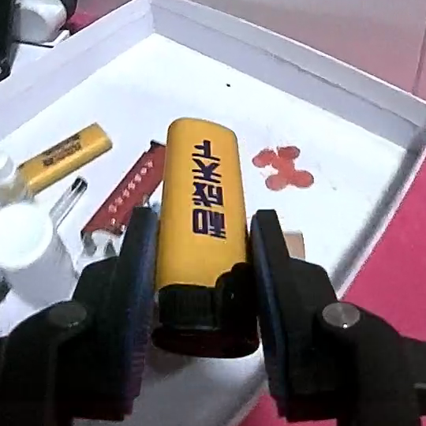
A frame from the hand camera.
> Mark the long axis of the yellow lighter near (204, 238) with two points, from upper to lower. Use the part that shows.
(202, 117) and (207, 358)
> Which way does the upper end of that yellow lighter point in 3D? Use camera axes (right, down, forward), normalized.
(-0.03, -0.76, 0.65)
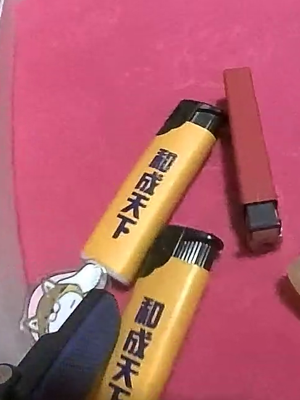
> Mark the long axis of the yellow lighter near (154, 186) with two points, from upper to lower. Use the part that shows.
(211, 102) and (101, 271)
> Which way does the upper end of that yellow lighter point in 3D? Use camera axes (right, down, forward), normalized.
(0.52, -0.80, 0.29)
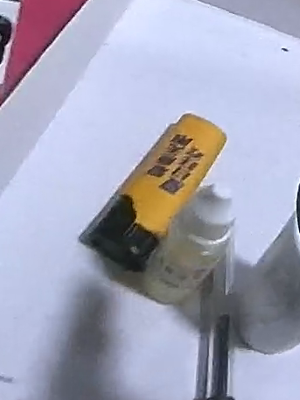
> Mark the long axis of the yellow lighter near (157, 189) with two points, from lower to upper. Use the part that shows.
(109, 259) and (204, 117)
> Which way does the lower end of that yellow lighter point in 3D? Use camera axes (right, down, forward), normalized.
(-0.46, 0.69, -0.57)
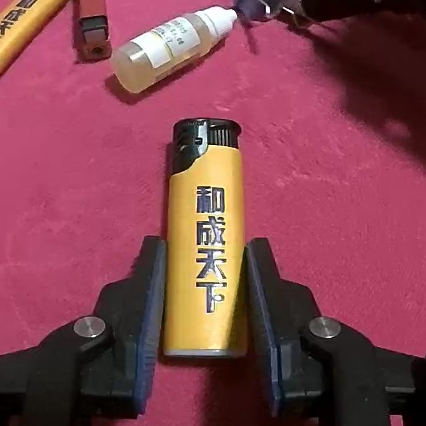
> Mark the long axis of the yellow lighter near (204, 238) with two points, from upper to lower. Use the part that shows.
(205, 118) and (203, 357)
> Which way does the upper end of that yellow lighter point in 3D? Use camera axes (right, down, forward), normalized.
(0.00, -0.90, 0.43)
